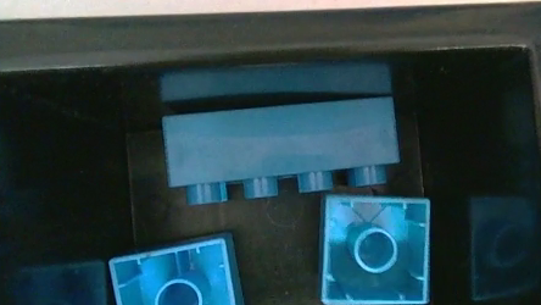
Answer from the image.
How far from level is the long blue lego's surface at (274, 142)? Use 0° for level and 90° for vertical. 4 degrees
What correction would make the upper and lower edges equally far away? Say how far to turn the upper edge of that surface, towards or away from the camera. turn it 3 degrees towards the camera
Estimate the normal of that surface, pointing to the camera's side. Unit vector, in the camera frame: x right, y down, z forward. x=-0.02, y=-0.03, z=-1.00
